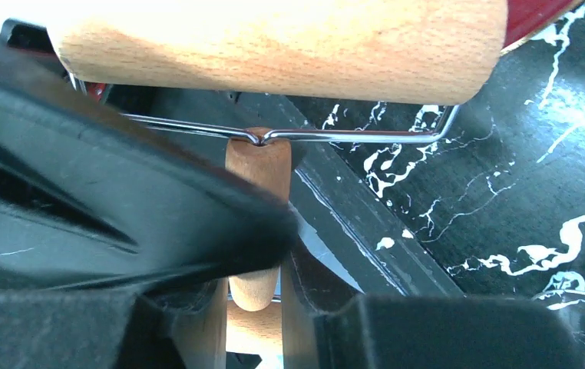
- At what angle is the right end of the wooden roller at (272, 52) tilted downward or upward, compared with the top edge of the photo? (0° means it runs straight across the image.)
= 2 degrees down
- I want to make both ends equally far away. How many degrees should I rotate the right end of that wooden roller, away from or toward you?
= turn it 1 degree toward me
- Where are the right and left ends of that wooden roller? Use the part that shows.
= (499, 59) and (51, 47)
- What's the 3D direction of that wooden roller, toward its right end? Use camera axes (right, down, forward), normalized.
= x=1.00, y=0.03, z=0.08
